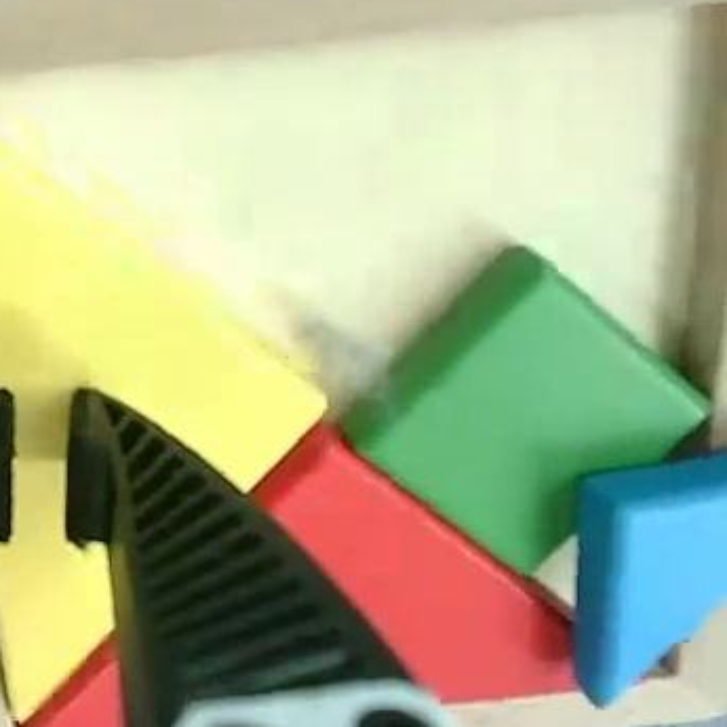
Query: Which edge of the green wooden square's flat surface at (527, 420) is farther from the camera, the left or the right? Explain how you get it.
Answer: Normal (right, down, forward): (0.32, 0.45, -0.83)
Result: Right.
